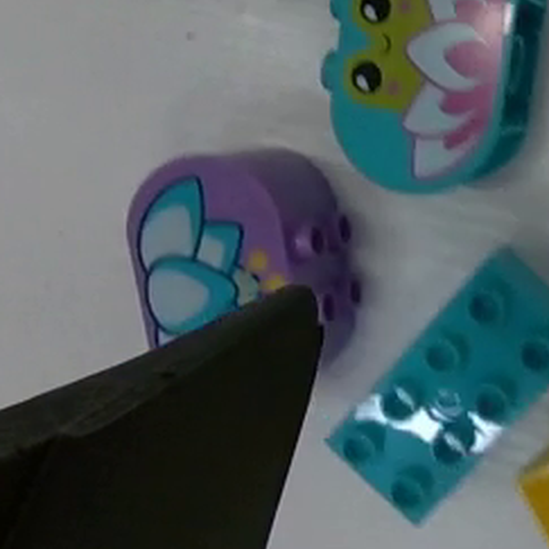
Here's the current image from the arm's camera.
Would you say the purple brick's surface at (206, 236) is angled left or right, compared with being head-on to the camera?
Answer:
left
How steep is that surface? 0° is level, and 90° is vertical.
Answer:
1°
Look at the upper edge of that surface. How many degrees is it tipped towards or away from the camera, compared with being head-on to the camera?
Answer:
10° towards
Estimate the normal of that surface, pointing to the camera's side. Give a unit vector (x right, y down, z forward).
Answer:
(-0.45, 0.19, -0.87)
